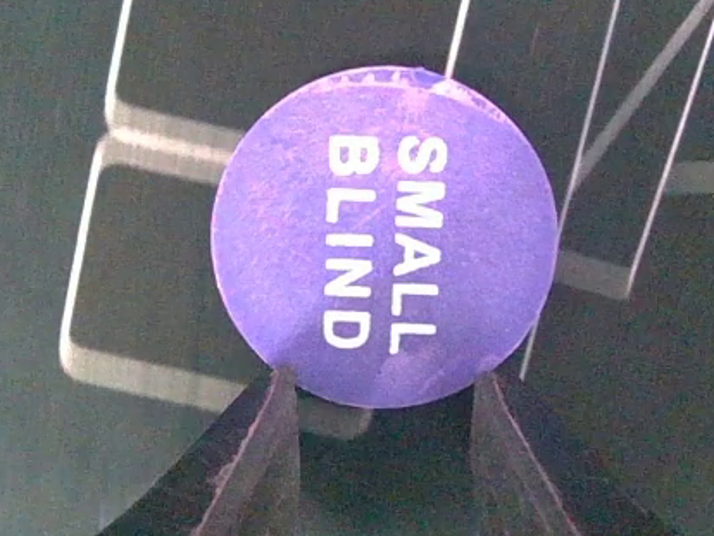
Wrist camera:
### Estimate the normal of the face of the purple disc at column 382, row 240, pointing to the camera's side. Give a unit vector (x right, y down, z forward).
(-0.03, 0.25, -0.97)

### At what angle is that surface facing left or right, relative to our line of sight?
0 degrees

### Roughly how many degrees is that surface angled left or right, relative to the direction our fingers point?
0 degrees

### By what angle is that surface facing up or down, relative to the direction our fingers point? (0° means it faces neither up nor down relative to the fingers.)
19 degrees up

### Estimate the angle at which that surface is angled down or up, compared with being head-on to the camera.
12 degrees down

